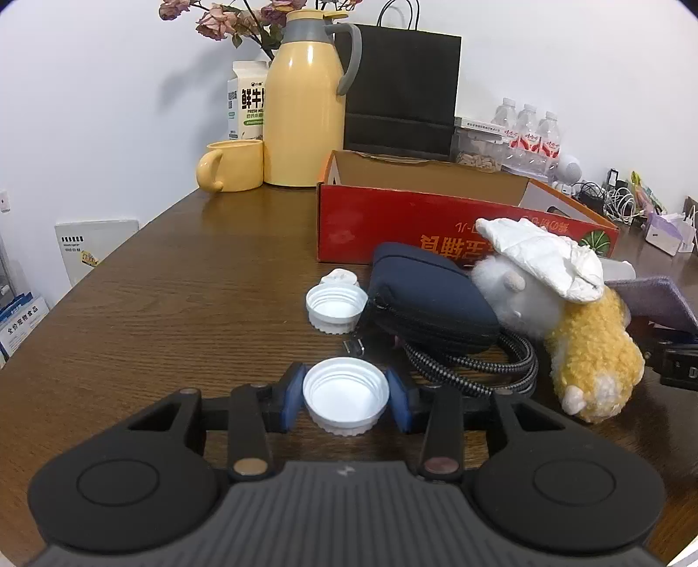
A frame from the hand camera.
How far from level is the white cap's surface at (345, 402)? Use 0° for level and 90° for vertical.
11°

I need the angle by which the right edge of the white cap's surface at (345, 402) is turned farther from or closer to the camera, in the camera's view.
3° farther

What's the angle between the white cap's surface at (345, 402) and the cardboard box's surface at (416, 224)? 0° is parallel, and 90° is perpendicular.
82°

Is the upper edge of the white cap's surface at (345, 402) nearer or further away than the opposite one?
further away

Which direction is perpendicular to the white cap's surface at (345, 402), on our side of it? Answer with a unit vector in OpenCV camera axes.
(0.05, -0.74, -0.67)

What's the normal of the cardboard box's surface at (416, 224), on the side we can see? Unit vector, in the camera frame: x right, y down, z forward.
(-0.01, 0.56, -0.83)

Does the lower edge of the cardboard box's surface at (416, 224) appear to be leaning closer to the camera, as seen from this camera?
no

